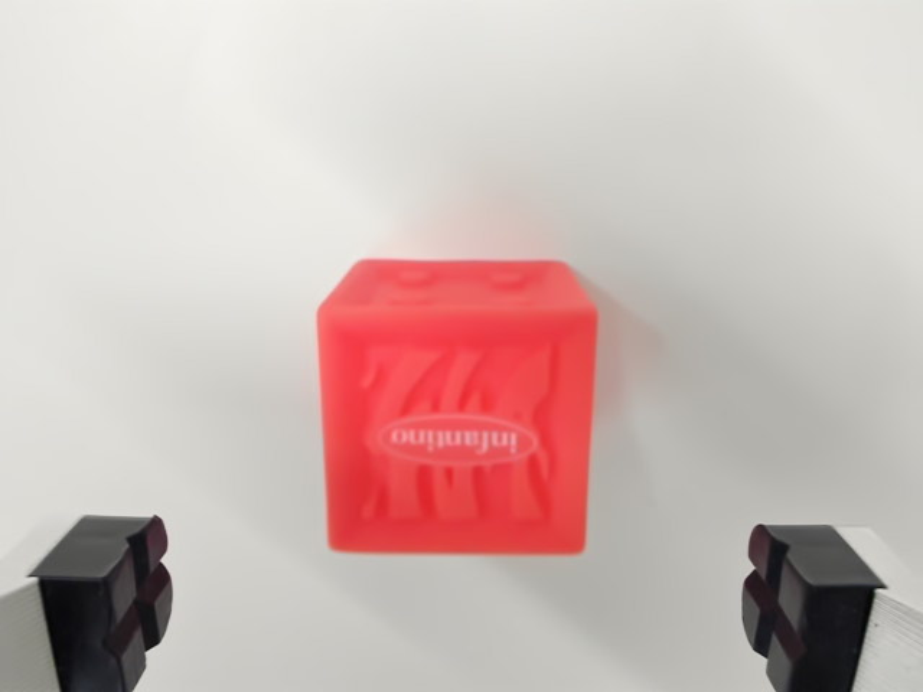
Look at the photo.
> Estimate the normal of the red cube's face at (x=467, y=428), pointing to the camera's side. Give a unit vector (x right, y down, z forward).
x=0.01, y=0.24, z=-0.97
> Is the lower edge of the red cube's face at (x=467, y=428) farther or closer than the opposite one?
farther
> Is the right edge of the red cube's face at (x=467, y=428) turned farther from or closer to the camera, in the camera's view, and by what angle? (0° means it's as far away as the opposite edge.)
farther from the camera by 1 degree
